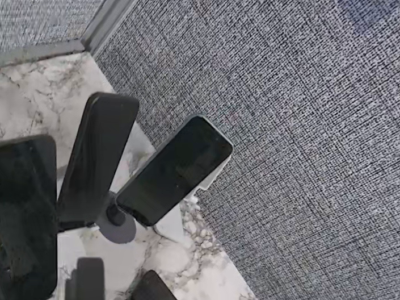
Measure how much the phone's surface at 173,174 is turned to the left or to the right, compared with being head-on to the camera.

9 degrees to the right.

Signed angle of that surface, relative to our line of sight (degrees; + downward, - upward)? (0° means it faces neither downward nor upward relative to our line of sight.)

33

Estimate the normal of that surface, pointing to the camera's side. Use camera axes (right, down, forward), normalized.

x=0.19, y=0.49, z=-0.85

